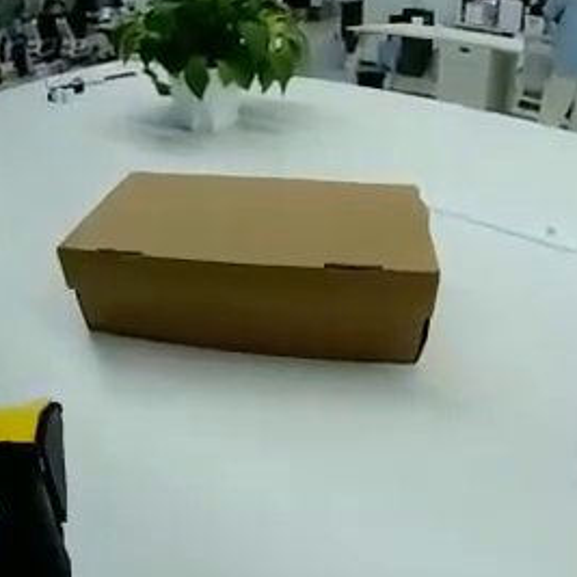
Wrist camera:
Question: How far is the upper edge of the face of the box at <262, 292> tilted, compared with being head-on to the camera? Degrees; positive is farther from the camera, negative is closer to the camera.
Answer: -40

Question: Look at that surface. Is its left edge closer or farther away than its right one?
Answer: farther away

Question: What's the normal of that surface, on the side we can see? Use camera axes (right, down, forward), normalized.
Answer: [-0.14, 0.63, -0.77]

